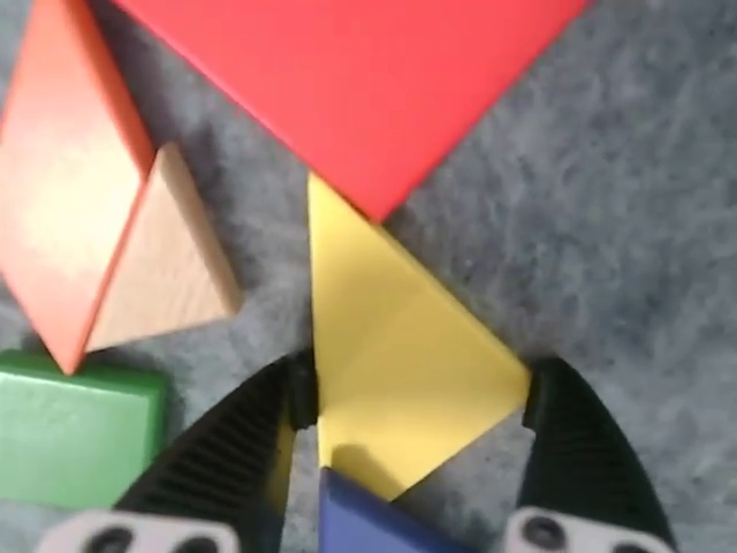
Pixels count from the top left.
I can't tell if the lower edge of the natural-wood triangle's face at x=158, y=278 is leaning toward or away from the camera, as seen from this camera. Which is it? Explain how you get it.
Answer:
Normal (right, down, forward): (-0.06, 0.39, -0.92)
Result: away
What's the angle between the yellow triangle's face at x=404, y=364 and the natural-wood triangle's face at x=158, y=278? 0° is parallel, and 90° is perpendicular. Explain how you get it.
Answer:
Normal (right, down, forward): (0.00, 0.44, -0.90)
Other normal: (-0.06, 0.39, -0.92)
Result: 5 degrees
